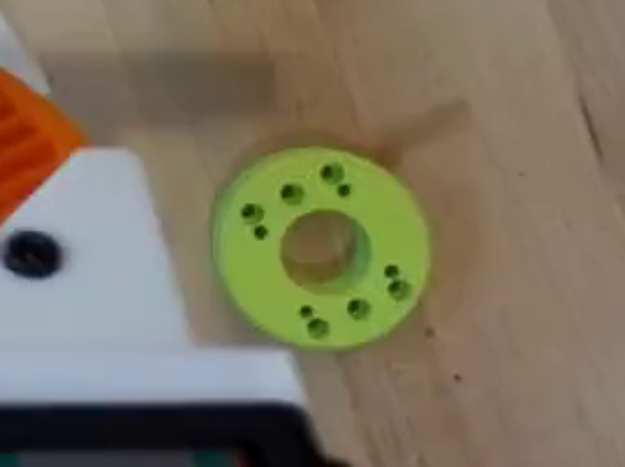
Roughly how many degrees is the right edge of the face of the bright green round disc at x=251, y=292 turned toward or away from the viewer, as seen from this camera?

14 degrees away from the viewer

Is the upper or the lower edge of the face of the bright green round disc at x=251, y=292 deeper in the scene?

the lower edge

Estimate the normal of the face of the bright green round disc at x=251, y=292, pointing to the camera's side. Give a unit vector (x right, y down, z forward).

x=0.30, y=0.20, z=-0.93

